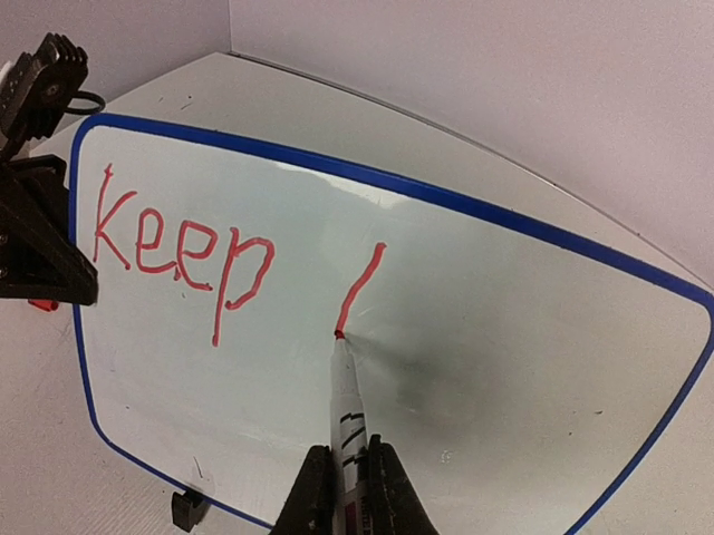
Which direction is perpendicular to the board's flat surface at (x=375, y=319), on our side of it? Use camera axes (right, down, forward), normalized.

x=-0.20, y=0.30, z=-0.93

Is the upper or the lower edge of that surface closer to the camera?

The upper edge.

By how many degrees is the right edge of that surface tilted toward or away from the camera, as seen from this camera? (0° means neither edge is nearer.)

Toward the camera by 10 degrees.

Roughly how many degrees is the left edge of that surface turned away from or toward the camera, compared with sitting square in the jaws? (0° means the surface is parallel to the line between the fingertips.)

Away from the camera by 13 degrees.

